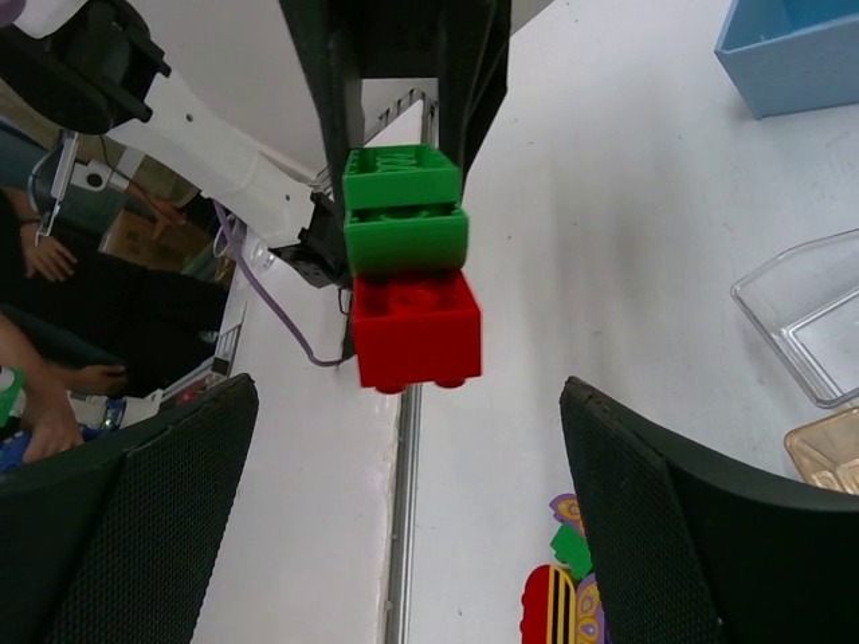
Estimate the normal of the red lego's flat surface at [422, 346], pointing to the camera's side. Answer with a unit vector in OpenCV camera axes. (0.08, 0.35, -0.93)
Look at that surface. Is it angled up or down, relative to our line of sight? down
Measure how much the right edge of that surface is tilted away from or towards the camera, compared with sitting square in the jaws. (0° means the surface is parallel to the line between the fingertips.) away from the camera by 5°
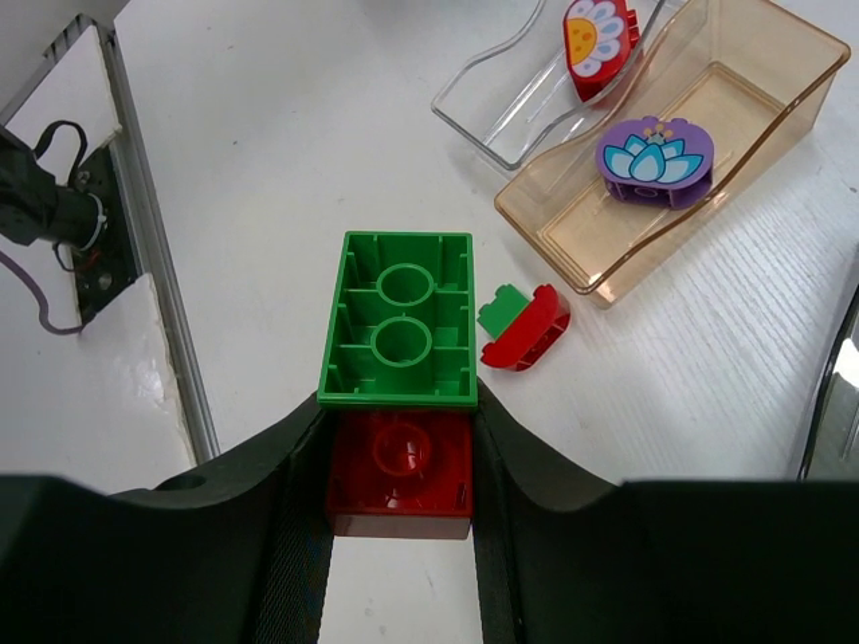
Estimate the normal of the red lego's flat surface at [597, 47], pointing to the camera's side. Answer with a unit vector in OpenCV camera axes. (-0.46, -0.16, -0.87)
